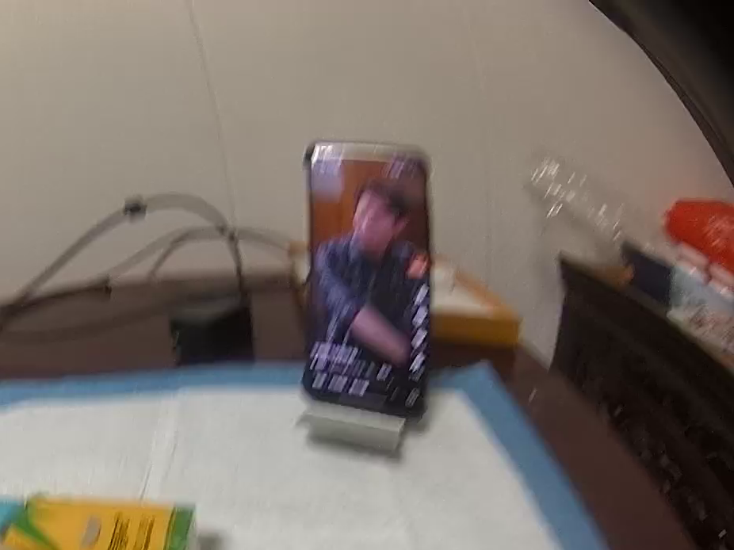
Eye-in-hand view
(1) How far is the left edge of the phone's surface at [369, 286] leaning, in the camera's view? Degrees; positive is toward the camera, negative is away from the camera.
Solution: -5
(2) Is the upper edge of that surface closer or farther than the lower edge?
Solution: Farther
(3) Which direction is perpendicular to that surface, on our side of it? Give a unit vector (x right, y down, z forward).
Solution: (-0.09, -0.20, -0.98)
